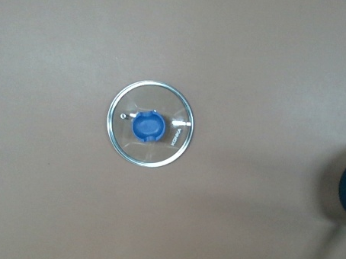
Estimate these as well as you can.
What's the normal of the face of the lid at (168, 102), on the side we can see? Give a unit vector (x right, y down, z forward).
(-0.01, 0.07, -1.00)
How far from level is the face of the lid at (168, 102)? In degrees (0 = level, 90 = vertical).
0 degrees.
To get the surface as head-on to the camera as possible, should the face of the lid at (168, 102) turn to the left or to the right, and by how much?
Turn it 2 degrees to the right.
